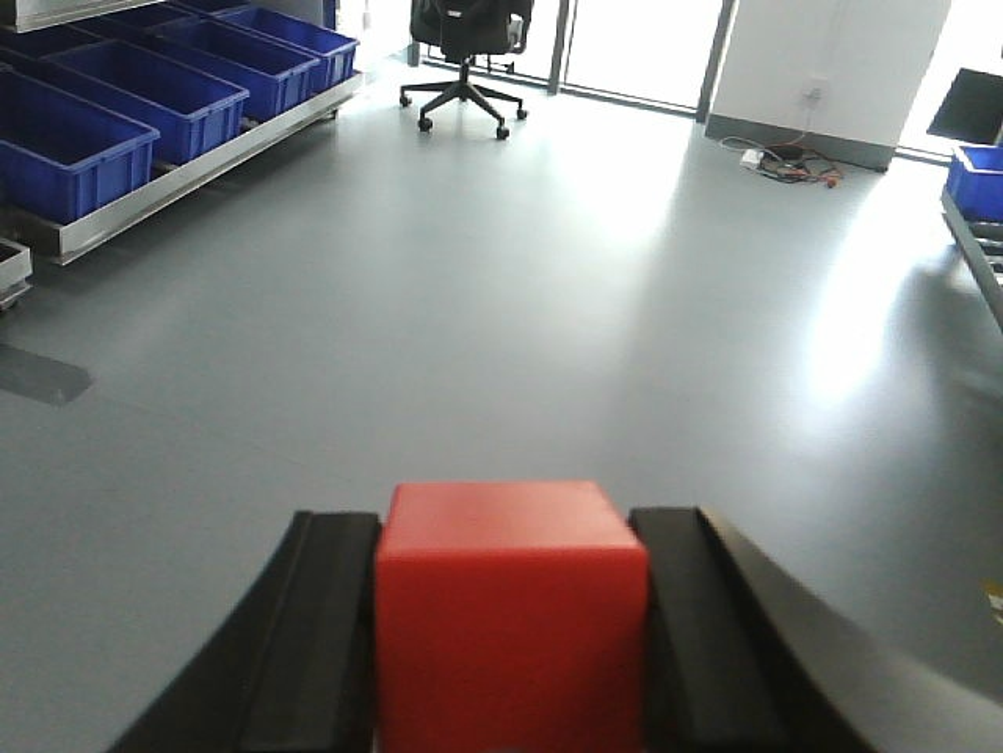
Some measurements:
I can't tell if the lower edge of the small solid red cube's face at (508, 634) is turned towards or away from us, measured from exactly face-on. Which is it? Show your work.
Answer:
Normal (right, down, forward): [0.04, 0.24, -0.97]
Result: Away.
